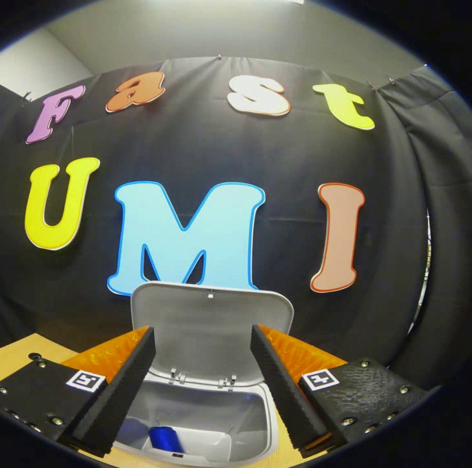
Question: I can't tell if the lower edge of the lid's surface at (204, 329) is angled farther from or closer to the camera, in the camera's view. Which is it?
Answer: Farther

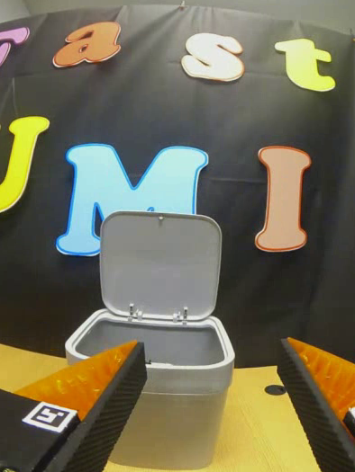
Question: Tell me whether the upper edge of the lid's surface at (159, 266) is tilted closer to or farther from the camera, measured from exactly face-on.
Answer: Closer

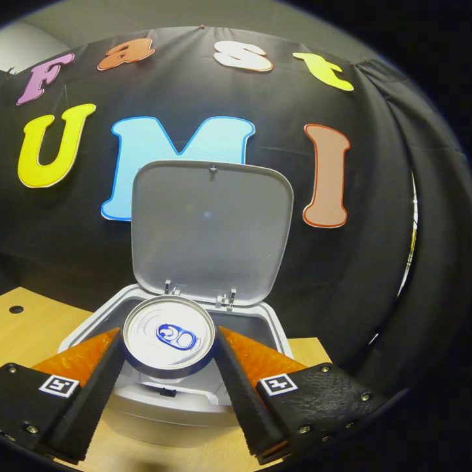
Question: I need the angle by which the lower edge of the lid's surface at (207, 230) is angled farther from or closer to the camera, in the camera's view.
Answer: 15° farther

